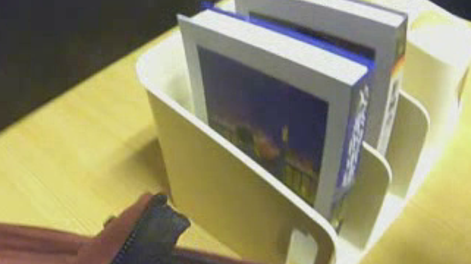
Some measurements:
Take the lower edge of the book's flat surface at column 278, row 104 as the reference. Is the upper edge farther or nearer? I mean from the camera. nearer
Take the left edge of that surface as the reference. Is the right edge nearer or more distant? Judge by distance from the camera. nearer
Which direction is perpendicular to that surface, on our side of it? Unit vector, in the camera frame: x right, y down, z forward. (-0.68, 0.48, -0.56)
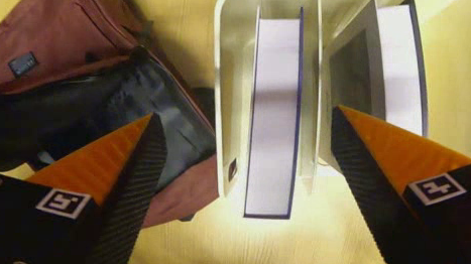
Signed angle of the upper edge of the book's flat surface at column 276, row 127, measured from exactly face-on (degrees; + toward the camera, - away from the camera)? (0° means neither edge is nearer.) 5
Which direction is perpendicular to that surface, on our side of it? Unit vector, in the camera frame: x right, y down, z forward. (-0.14, 0.10, -0.98)
